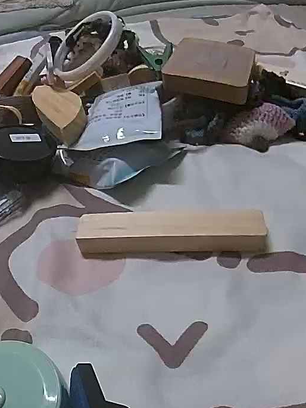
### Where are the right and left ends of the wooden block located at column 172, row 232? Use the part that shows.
column 267, row 231 and column 76, row 235

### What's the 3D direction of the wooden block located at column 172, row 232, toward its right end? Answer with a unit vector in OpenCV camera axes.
[0.99, -0.05, -0.09]

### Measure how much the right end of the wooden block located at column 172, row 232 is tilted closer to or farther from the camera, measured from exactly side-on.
3° closer

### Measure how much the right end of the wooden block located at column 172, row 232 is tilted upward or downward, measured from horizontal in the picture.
1° up

